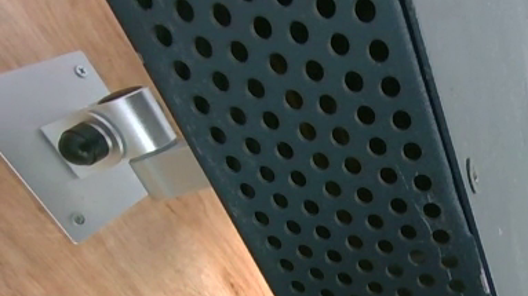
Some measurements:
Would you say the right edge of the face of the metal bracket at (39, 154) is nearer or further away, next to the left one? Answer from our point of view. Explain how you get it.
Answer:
Normal (right, down, forward): (0.77, -0.31, -0.55)
Result: Further away
